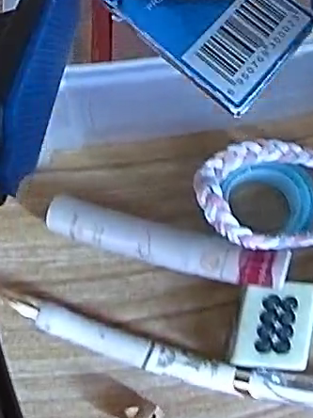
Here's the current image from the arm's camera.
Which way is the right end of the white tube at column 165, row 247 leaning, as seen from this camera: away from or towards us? towards us
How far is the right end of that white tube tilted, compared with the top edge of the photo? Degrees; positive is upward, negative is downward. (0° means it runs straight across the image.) -15
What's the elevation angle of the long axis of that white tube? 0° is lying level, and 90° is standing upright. 13 deg
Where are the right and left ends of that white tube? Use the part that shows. column 286, row 273 and column 48, row 209
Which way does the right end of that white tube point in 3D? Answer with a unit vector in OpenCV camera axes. (0.93, 0.27, -0.23)
